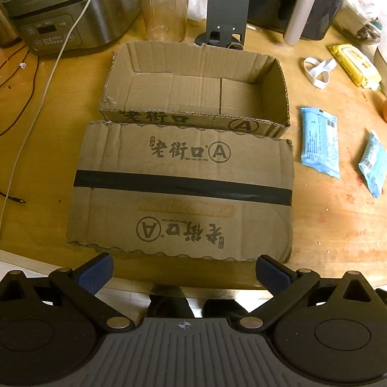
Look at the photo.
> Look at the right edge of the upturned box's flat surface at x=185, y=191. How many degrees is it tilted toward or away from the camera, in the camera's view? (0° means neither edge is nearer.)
2 deg away
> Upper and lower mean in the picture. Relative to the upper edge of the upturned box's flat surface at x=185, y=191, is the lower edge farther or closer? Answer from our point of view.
closer
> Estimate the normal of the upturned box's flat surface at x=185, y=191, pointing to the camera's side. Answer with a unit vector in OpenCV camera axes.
[0.07, -0.21, -0.97]
